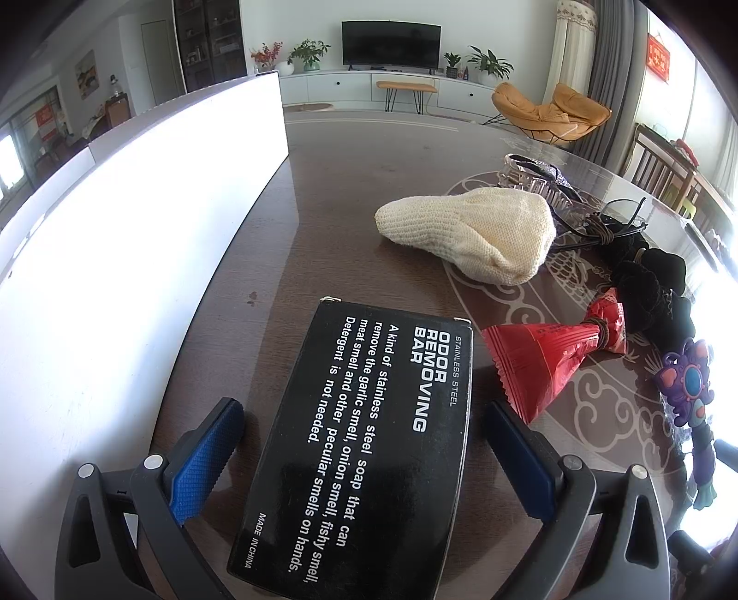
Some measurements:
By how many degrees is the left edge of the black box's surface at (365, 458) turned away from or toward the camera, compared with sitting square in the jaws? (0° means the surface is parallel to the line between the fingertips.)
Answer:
1 degree away
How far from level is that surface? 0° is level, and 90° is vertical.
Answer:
0 degrees
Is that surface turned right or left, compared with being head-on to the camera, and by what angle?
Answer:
0 degrees
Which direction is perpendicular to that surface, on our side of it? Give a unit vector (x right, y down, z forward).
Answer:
(0.01, -0.63, -0.78)
